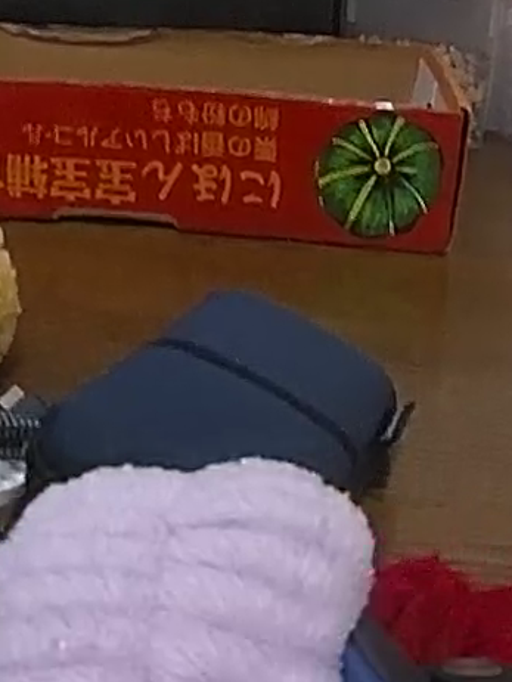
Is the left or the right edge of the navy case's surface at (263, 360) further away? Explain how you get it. Normal (right, down, forward): [0.41, -0.82, -0.39]
Result: the right edge
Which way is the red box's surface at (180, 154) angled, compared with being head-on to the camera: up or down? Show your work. Normal (right, down, forward): [-0.07, 0.42, -0.90]
Result: down
